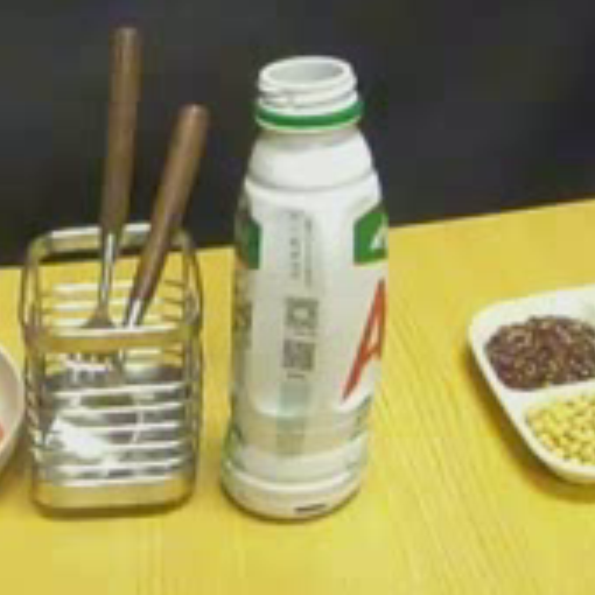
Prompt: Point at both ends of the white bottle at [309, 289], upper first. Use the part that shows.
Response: [303, 57] and [290, 520]

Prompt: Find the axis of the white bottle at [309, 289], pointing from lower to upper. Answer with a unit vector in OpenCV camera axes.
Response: (0.01, -0.92, -0.38)

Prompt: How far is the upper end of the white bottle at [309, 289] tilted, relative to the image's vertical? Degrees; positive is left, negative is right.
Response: -2

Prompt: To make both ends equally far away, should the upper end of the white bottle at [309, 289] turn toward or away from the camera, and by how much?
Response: turn it away from the camera by 23°

